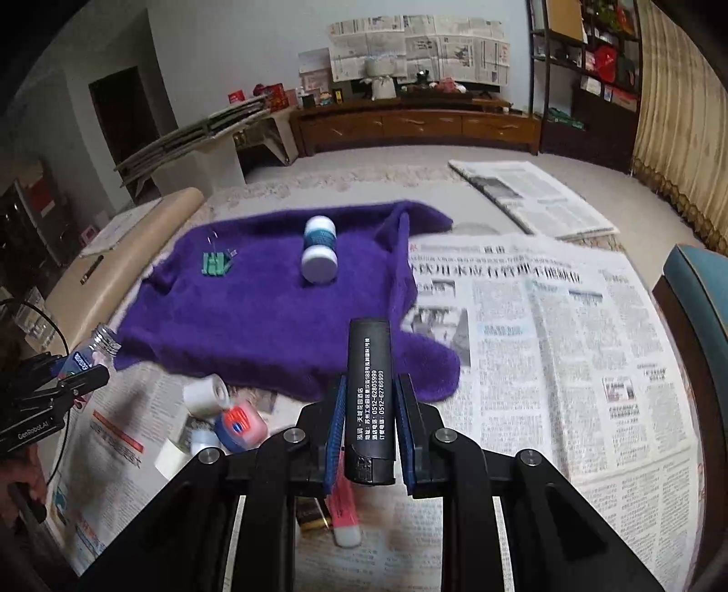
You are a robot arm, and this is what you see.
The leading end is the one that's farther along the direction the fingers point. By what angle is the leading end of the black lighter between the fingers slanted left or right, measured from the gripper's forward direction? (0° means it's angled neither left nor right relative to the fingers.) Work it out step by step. Ends: upper (371, 318); lower (369, 486)
Axis, lower to upper (right, down, forward): x=0.02, y=-0.72, z=0.69
Fingers: x=0.02, y=-0.20, z=0.98
Result: 1° right
